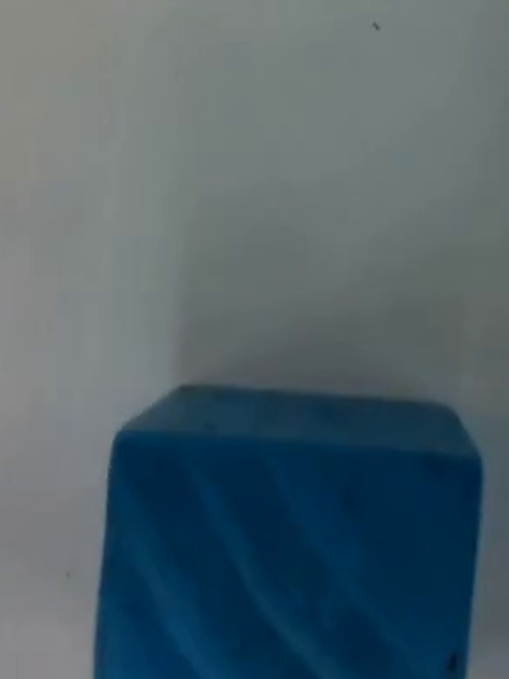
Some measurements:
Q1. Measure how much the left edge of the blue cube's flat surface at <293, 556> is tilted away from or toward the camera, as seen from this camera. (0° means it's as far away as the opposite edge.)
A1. 5° away.

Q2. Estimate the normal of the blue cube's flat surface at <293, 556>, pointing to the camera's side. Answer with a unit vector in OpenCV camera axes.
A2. (-0.12, 0.06, -0.99)

